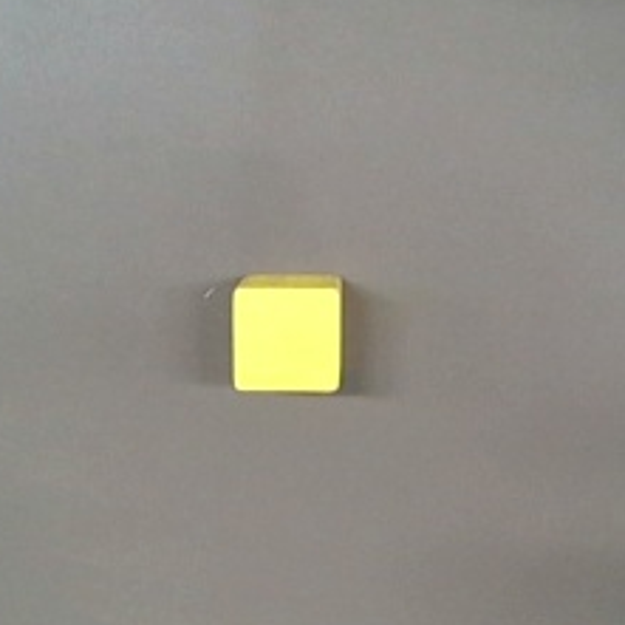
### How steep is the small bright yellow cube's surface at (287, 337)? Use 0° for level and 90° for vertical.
2°

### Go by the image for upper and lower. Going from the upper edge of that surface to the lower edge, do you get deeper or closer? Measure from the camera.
deeper

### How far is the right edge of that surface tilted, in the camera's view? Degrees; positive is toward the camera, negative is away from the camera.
3

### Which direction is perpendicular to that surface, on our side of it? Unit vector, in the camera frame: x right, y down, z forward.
(-0.04, 0.13, -0.99)

